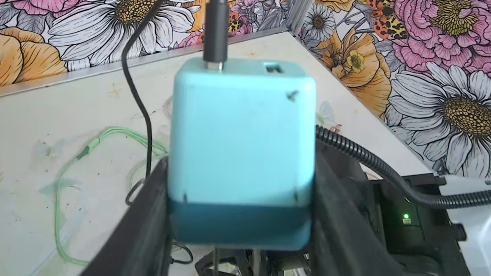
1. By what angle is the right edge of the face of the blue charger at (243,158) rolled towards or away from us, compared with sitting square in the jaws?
Towards by 1 degree
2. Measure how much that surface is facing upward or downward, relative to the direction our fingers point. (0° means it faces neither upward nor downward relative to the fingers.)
Up by 26 degrees
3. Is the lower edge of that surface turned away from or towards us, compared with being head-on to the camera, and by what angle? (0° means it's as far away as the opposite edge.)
Away by 26 degrees
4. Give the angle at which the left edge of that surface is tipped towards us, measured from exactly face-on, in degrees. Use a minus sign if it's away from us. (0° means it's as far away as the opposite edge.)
0
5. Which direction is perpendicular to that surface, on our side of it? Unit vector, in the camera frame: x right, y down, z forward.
x=0.01, y=0.39, z=-0.92
